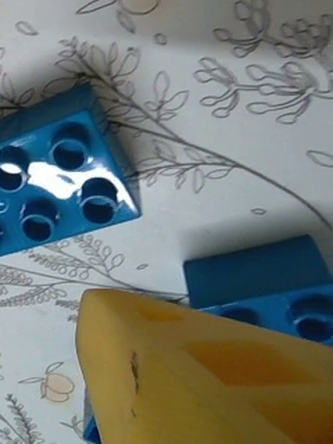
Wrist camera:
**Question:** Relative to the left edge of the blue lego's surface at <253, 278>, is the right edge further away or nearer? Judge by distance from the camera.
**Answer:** Nearer

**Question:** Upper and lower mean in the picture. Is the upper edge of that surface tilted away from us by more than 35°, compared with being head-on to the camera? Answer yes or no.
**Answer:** Yes

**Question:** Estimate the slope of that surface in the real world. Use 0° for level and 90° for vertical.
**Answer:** 90°

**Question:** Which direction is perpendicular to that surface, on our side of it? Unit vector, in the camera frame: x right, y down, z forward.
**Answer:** x=-0.34, y=-0.77, z=-0.54

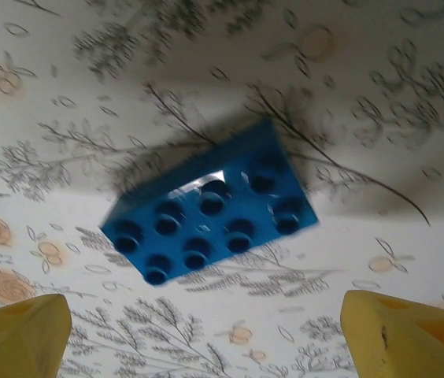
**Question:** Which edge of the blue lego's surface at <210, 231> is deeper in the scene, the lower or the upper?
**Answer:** The lower edge

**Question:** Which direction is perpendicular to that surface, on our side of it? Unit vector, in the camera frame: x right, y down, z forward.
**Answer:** x=-0.05, y=0.48, z=-0.87

